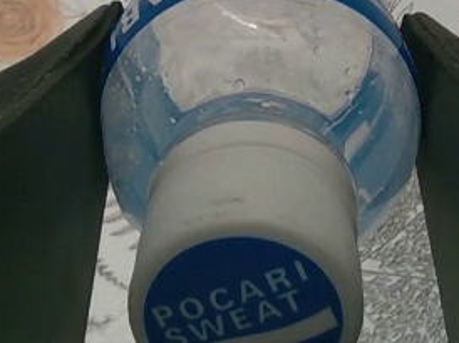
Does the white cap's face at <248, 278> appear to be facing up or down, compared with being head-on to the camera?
Down
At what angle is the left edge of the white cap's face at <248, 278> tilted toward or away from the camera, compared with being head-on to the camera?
Away by 4 deg
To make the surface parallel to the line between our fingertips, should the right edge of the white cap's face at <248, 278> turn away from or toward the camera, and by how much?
Turn it away from the camera by 1 deg
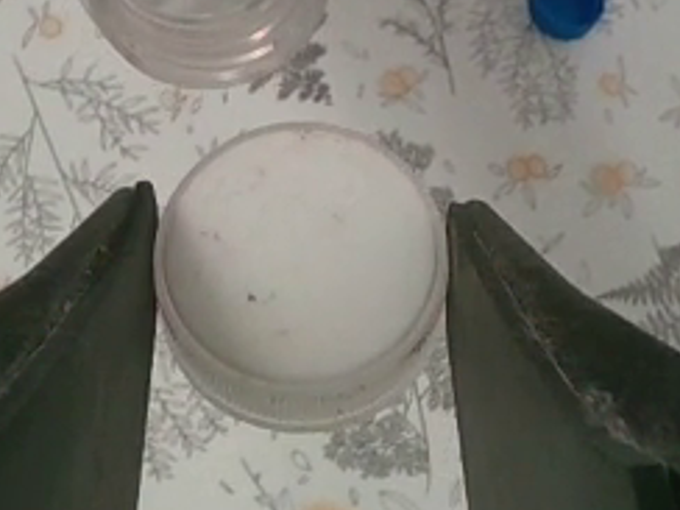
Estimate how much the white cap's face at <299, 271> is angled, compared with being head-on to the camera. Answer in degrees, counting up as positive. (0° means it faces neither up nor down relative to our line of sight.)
-4
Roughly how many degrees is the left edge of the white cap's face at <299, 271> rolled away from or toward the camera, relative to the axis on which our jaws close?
Toward by 2 deg
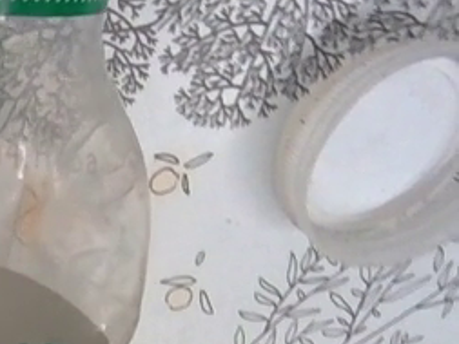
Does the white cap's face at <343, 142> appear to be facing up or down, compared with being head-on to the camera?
Down
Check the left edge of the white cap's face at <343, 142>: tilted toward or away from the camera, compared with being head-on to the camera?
Toward
